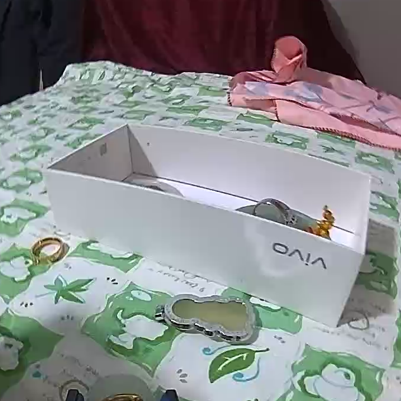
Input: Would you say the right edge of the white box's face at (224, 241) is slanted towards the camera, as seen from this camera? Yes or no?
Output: Yes.
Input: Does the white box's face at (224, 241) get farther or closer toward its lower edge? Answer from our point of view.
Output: Farther.
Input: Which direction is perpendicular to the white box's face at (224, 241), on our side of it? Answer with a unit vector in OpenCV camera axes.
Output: [-0.43, 0.43, -0.79]
